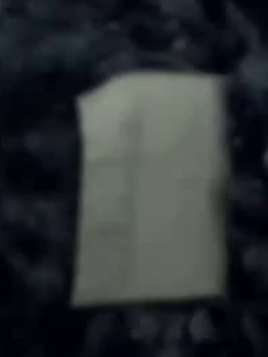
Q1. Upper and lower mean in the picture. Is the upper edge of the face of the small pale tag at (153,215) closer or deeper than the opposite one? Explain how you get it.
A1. Normal (right, down, forward): x=0.26, y=0.26, z=-0.93
Result: closer

